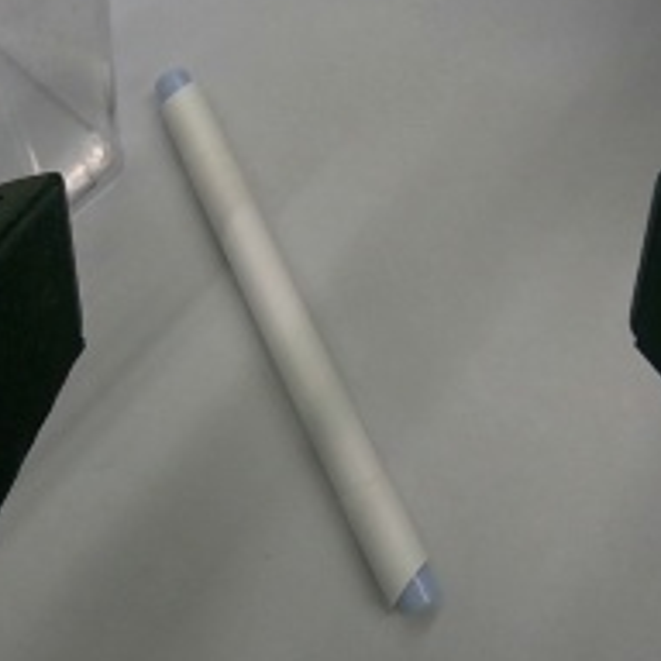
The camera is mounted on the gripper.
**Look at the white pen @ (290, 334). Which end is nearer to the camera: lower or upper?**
lower

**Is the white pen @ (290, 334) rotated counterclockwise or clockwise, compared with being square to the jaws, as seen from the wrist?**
CCW

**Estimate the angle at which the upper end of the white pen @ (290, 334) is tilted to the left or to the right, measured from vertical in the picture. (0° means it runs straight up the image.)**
left by 26 degrees

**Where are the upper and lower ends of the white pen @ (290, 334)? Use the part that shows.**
(164, 74) and (426, 613)

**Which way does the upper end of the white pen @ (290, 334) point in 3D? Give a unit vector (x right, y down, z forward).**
(-0.44, -0.88, 0.17)

